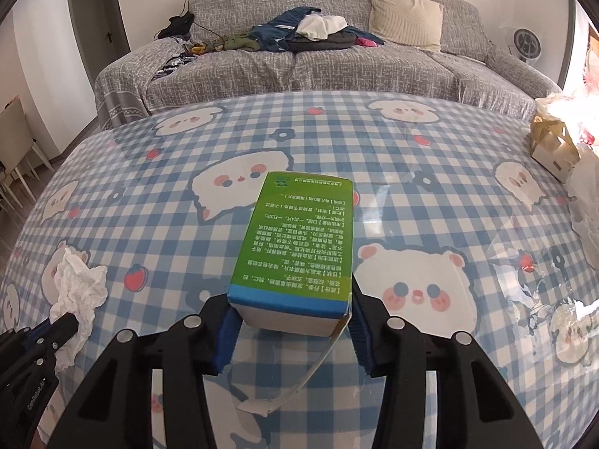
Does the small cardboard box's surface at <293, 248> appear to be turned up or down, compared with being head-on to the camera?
up
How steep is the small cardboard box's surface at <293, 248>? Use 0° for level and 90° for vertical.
2 degrees
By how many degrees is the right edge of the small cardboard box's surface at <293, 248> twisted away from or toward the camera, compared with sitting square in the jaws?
toward the camera by 1 degree
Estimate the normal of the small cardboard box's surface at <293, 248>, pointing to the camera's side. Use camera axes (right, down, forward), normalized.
[-0.01, -0.60, -0.80]
